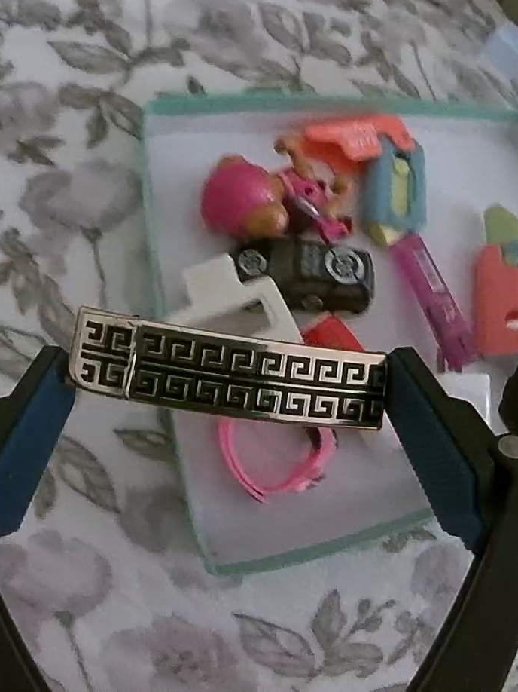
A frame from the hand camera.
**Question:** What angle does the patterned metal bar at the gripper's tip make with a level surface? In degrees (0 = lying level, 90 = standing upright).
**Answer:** 3 deg

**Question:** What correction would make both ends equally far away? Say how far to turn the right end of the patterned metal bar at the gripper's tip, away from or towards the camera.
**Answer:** turn it 6 deg towards the camera

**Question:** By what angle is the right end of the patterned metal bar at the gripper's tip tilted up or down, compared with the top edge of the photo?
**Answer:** 10 deg down

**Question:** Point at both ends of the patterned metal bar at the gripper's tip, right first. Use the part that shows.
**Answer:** (385, 398) and (72, 342)

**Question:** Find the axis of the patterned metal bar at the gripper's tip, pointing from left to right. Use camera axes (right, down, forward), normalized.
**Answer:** (0.97, 0.18, 0.14)

